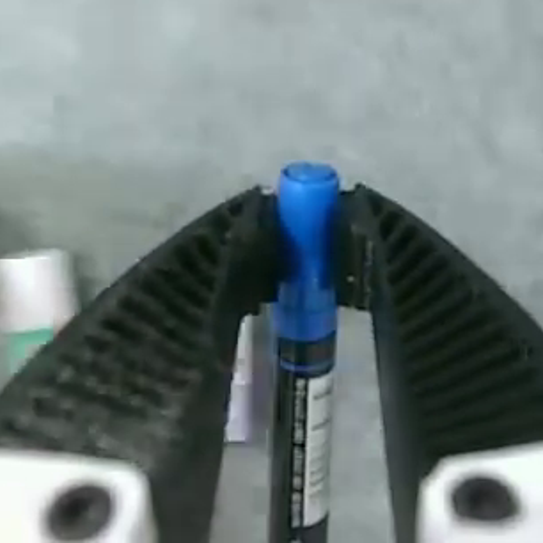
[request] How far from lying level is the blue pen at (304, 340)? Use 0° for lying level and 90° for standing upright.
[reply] 9 deg
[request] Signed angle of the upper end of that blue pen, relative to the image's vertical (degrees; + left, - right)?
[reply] -1
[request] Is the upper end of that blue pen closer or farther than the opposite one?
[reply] closer
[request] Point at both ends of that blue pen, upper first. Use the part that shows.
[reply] (308, 164) and (300, 542)
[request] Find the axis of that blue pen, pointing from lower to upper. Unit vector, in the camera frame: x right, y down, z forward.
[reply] [0.00, -0.94, -0.35]
